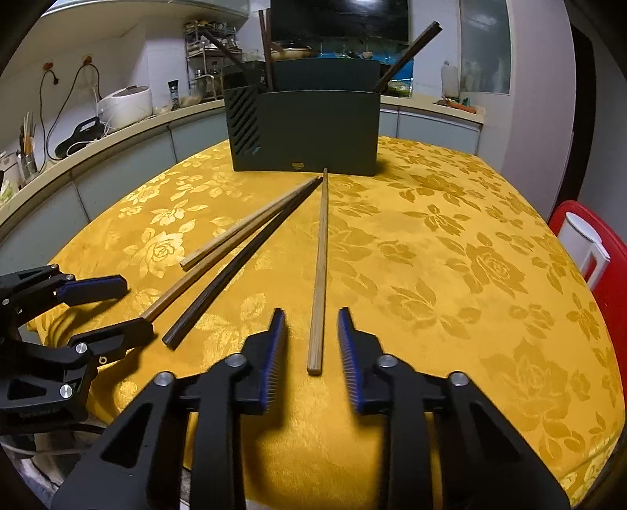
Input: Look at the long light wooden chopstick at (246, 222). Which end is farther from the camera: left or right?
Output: right
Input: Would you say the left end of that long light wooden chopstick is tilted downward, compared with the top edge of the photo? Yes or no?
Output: yes
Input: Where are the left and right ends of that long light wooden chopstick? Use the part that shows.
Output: (181, 267) and (314, 180)
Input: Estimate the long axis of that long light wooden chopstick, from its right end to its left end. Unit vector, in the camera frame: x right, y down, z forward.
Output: [-0.54, 0.53, -0.65]
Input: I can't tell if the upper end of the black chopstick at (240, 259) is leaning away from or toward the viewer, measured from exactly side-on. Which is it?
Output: away
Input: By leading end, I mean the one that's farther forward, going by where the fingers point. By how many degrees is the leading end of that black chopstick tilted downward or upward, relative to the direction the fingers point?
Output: up by 24°
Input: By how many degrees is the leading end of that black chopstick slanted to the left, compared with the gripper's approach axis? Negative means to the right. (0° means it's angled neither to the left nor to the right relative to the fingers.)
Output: -23
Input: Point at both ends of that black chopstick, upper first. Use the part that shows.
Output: (321, 177) and (167, 346)
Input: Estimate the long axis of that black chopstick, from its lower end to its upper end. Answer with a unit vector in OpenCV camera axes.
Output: [0.36, -0.58, 0.73]
